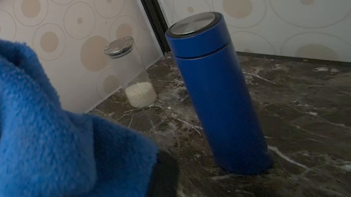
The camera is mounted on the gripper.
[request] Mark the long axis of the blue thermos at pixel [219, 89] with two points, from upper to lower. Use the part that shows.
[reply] [193, 15] and [249, 175]
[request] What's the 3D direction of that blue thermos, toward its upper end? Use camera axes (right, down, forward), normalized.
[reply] (-0.26, -0.77, -0.58)
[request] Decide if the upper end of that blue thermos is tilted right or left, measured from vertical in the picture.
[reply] Left.
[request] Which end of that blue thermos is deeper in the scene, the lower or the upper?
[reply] Lower.
